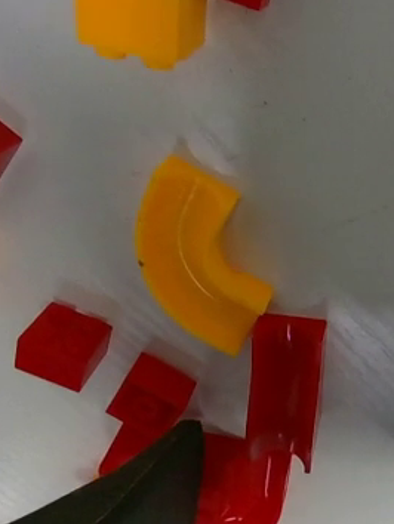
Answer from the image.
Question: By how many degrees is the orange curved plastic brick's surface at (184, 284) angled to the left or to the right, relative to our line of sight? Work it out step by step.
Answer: Normal (right, down, forward): [-0.13, 0.39, -0.91]
Result: 9 degrees to the left

